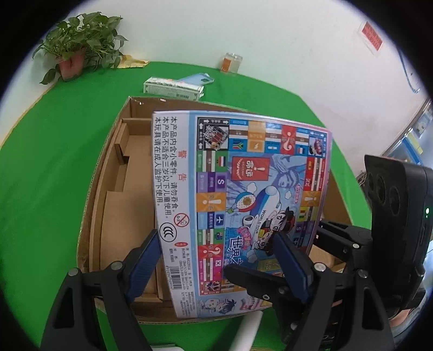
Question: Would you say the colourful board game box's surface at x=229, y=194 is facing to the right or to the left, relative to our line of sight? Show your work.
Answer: Normal (right, down, forward): x=0.14, y=0.14, z=-0.98
Result: Right

